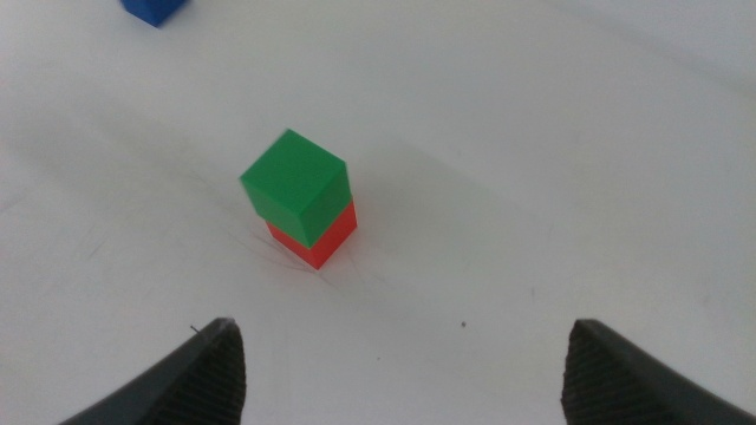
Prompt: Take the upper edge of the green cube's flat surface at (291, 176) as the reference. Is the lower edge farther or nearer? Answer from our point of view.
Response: Nearer

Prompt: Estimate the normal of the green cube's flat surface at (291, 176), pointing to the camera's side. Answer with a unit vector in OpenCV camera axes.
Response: x=0.04, y=-0.42, z=-0.91

